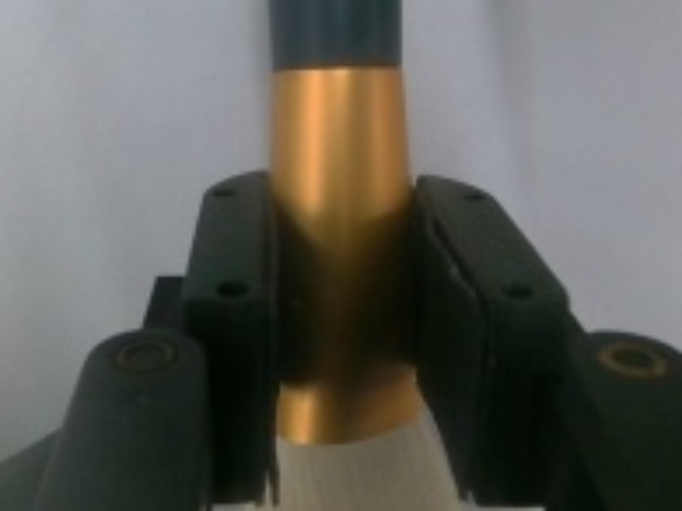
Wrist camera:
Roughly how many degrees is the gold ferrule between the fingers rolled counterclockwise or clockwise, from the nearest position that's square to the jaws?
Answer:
3° CCW
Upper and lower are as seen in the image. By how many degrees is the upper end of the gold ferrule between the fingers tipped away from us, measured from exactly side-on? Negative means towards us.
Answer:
-9
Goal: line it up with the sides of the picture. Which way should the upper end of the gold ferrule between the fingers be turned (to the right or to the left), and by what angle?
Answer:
turn it 3° right
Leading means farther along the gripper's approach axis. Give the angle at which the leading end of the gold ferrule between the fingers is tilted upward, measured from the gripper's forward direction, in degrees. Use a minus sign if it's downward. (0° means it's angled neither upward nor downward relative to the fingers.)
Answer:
75
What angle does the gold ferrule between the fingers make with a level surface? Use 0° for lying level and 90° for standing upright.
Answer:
3°
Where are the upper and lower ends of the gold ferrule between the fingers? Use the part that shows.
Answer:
[335, 68] and [352, 441]
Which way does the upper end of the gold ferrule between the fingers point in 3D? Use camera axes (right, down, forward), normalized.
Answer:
(-0.04, -0.99, -0.15)
